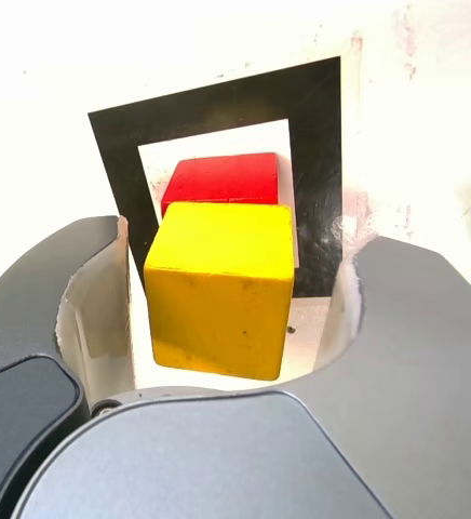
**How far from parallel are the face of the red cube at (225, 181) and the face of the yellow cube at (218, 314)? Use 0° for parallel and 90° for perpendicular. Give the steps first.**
Normal (right, down, forward): (-0.04, -0.81, -0.58)
Other normal: (-0.09, 0.43, -0.90)
Result: 79°

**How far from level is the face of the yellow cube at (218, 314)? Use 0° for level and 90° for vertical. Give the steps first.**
Normal (right, down, forward): (-0.09, 0.43, -0.90)
Up: (-0.06, 0.57, -0.82)
Result: 10°

